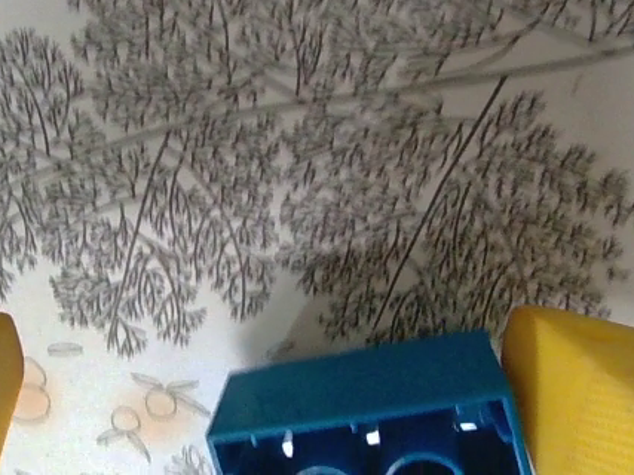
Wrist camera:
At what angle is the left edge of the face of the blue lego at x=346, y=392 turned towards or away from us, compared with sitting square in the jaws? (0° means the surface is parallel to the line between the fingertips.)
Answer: away by 13°
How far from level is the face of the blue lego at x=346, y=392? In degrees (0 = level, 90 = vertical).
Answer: 85°
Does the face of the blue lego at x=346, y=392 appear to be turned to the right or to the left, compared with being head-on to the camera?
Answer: left
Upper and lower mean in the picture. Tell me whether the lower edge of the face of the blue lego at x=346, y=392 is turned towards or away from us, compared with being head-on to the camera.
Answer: towards
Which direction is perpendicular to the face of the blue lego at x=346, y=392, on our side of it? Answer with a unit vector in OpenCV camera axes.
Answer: x=-0.24, y=-0.95, z=-0.21
